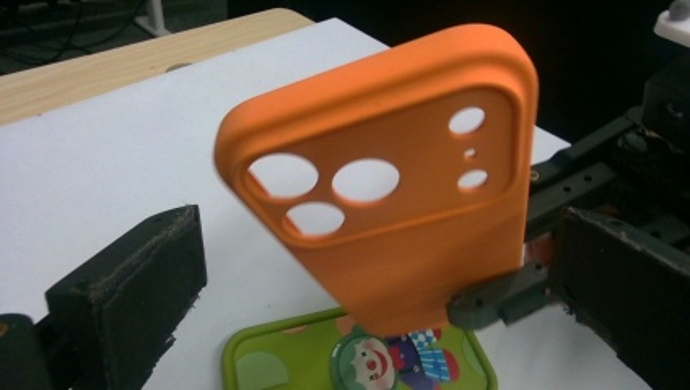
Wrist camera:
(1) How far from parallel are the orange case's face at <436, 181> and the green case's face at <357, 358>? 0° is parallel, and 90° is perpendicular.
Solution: 89 deg.
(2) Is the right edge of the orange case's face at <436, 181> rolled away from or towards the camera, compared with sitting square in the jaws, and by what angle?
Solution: 5 deg away.
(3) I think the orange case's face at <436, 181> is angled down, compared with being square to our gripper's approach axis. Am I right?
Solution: Yes.
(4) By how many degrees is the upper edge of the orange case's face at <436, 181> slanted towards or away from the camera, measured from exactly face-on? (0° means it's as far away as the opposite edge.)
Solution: 49 deg towards.
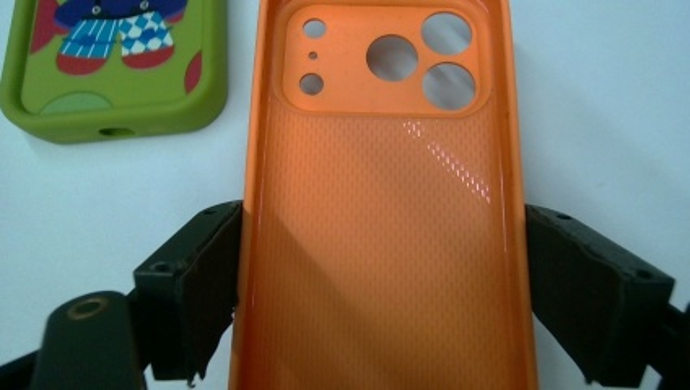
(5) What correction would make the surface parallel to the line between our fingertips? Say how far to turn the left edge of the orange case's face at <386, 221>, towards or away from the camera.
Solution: Turn it 1 deg towards the camera.
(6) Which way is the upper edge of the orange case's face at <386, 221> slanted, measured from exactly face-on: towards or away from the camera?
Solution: Away.
